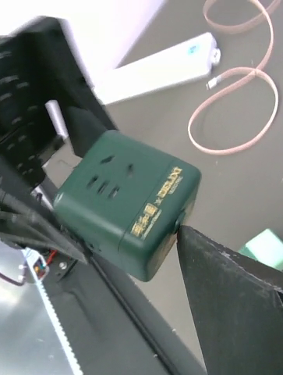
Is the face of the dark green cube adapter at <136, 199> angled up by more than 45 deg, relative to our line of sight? No
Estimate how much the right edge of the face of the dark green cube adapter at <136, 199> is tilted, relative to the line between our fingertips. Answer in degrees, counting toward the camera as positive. 13
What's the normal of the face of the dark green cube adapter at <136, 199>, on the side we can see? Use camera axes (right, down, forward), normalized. [-0.08, -0.49, -0.87]
